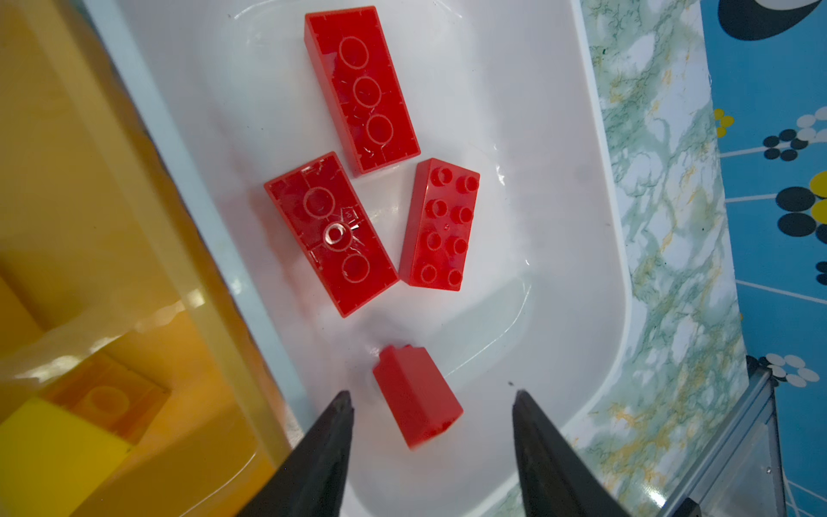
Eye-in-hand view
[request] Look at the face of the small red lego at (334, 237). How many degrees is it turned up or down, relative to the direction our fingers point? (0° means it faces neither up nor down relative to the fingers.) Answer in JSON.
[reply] {"direction": "up", "degrees": 23}
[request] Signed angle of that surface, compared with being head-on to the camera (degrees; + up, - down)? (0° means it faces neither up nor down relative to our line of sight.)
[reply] -3
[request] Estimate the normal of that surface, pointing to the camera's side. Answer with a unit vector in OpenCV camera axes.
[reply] (0.35, 0.11, -0.93)
